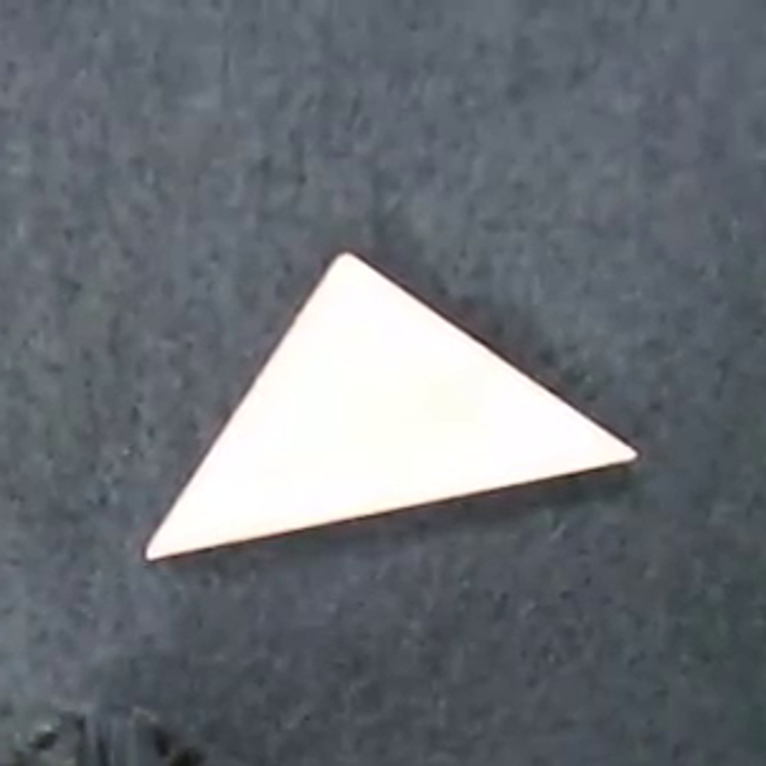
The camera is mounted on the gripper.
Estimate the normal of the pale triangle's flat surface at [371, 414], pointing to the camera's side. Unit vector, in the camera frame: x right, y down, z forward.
[0.15, -0.01, -0.99]
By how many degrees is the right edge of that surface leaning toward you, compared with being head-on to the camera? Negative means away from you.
-8
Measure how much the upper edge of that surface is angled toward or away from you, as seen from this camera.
toward by 1°
